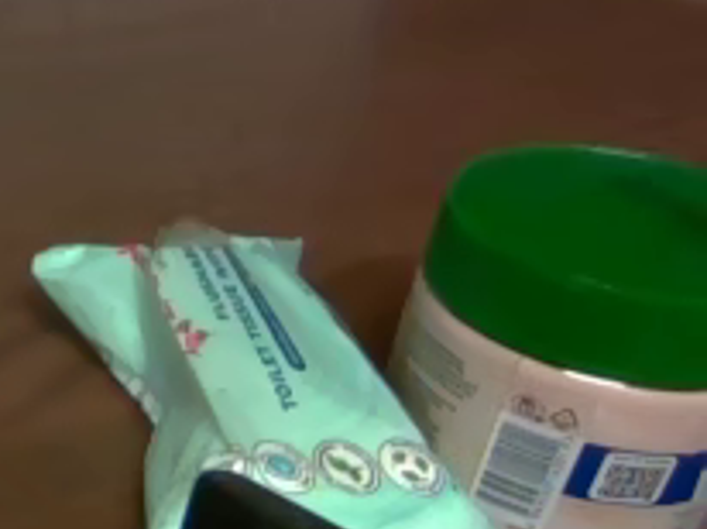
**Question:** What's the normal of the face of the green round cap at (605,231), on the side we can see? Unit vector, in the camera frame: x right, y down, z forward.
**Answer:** (0.20, -0.80, -0.57)

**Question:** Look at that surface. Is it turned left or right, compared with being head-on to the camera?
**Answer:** right

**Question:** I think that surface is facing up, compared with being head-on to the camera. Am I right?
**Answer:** yes

